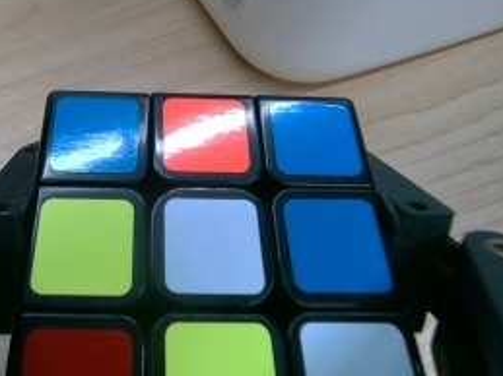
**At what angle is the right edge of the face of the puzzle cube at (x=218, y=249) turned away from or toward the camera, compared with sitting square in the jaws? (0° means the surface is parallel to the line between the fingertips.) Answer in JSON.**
{"direction": "none", "degrees": 0}

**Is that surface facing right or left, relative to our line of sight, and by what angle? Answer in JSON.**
{"direction": "right", "degrees": 10}

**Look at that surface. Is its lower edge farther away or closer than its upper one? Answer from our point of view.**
Closer.

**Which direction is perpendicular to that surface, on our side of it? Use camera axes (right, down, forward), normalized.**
[0.23, -0.40, -0.89]

